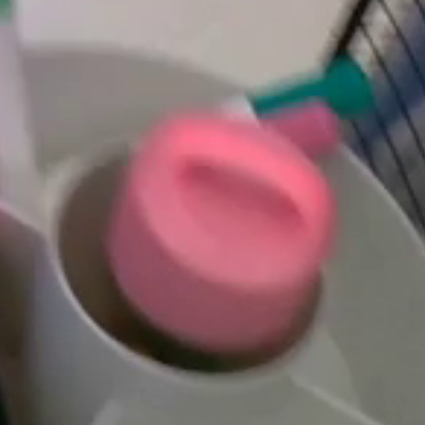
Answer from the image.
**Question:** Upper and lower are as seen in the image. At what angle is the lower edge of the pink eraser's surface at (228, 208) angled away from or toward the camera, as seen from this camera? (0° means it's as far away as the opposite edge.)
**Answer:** Toward by 2 deg

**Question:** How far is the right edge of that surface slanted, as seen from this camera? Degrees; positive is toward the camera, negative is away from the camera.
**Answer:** -2

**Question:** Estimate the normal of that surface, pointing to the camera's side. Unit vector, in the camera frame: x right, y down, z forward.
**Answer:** [0.02, -0.04, -1.00]

